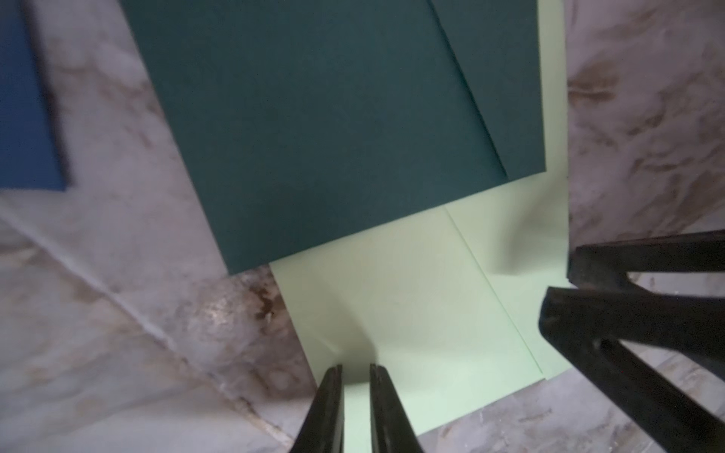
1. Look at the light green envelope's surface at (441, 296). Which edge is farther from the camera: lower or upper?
lower
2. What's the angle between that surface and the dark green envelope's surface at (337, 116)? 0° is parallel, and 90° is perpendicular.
1°
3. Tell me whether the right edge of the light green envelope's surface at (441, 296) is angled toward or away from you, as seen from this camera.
away
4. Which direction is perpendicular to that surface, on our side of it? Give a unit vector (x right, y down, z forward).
x=0.19, y=0.21, z=-0.96
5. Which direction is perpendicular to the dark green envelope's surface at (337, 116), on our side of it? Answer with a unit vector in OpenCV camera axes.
x=0.20, y=0.21, z=-0.96
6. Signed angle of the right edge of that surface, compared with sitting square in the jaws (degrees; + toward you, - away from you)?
-11
